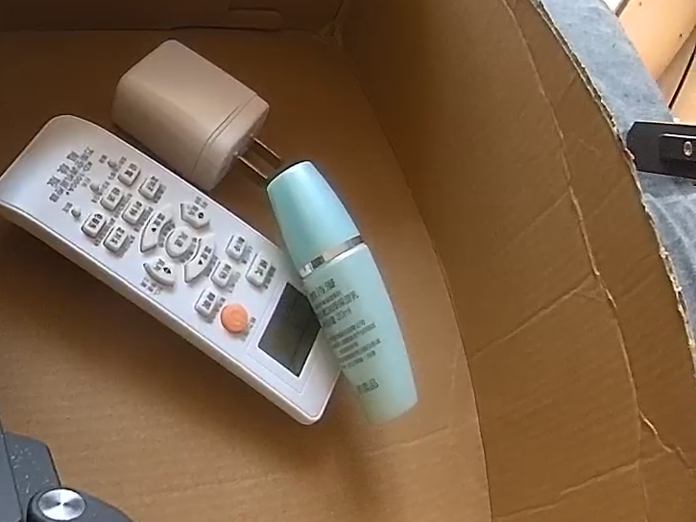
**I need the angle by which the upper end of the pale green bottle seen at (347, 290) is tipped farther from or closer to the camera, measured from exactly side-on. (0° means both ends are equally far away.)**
Closer by 3°

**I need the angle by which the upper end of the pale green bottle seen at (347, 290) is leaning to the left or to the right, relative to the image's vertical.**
Left by 25°

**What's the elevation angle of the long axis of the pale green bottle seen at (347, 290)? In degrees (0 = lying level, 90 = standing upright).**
9°

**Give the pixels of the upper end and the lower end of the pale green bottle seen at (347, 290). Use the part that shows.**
(283, 168) and (397, 417)

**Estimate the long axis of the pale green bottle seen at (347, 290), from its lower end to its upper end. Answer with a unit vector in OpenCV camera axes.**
(-0.48, -0.88, -0.01)

